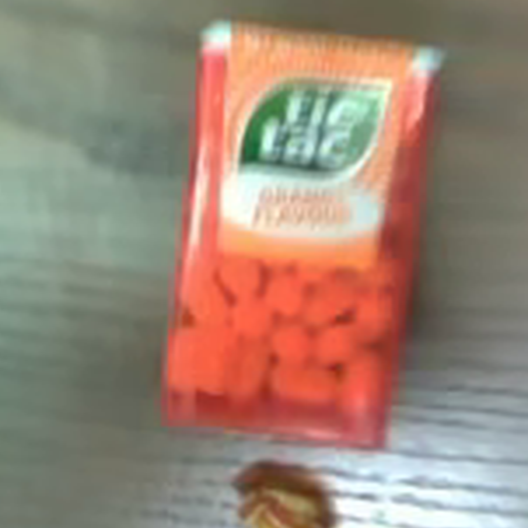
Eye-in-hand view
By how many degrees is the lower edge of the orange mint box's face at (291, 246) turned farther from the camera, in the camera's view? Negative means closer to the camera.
8
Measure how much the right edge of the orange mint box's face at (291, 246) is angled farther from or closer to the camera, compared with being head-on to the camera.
farther by 1 degree
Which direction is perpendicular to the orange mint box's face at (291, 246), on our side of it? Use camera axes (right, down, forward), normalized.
(0.00, 0.15, -0.99)
